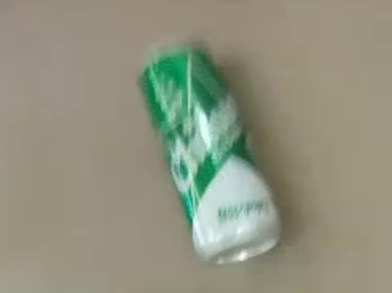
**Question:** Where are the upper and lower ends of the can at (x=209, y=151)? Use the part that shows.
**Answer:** (x=168, y=46) and (x=247, y=258)

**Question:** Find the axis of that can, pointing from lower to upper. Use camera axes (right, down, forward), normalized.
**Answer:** x=-0.30, y=-0.86, z=0.41

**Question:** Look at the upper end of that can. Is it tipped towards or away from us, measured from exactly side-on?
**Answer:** Away

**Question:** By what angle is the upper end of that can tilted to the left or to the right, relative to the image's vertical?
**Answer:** Left by 20 degrees

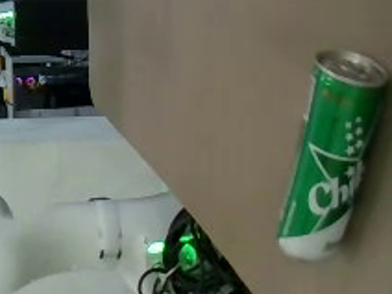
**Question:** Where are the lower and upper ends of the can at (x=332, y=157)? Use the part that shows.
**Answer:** (x=300, y=259) and (x=356, y=52)

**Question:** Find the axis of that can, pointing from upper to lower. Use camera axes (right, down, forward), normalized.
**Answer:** x=-0.19, y=0.90, z=0.40

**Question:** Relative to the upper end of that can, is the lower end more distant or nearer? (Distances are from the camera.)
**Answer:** More distant

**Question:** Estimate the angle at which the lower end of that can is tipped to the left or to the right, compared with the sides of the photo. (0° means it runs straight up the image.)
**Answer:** Left by 15 degrees

